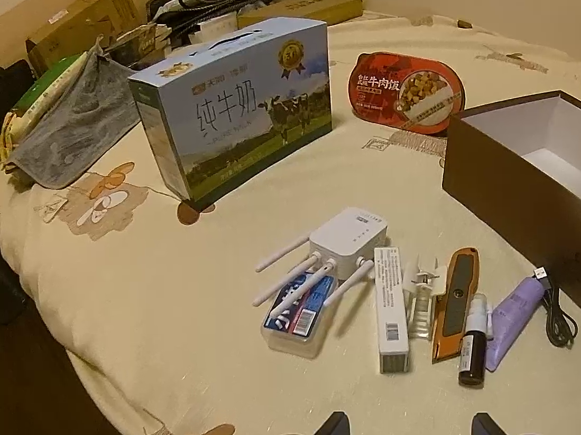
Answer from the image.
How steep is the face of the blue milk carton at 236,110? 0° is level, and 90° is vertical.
89°
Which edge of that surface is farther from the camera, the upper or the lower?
Lower
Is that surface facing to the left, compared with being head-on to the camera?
Nope
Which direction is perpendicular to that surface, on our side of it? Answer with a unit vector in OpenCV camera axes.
(0.64, 0.39, -0.66)
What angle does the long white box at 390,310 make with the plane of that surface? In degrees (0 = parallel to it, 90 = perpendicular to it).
42°
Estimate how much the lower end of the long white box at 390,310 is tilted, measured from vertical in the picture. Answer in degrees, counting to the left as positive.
-4
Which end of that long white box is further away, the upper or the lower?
Upper
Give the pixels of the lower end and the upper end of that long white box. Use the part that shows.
394,373 and 386,247
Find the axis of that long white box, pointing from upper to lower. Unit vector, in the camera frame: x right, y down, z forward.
(-0.11, 0.68, -0.72)
